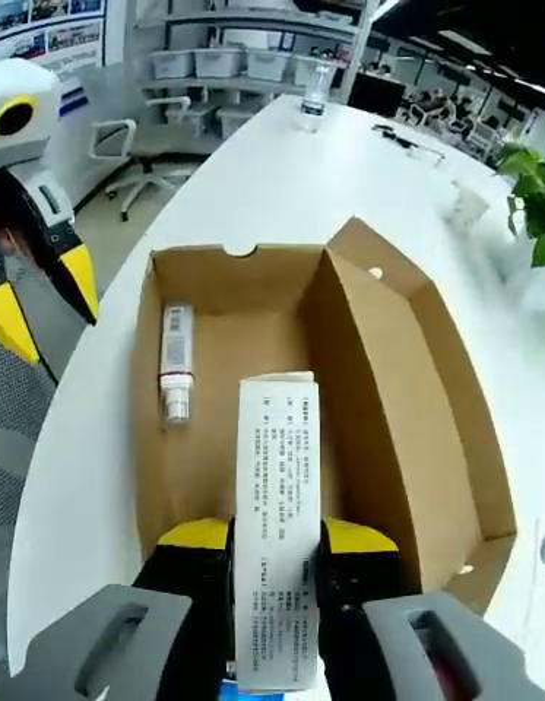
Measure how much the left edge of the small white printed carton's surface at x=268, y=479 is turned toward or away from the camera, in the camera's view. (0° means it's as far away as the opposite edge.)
away from the camera by 1°

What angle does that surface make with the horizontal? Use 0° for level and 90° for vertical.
10°

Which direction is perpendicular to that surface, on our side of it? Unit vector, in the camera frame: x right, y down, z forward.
(-0.01, -0.47, -0.88)

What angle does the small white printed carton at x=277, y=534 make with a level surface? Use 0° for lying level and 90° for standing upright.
6°

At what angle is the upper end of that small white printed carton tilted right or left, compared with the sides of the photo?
left by 1°

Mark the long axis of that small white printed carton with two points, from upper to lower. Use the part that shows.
x=274, y=371 and x=279, y=691

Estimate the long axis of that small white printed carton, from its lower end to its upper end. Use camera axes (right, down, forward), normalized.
(-0.01, -0.90, 0.44)

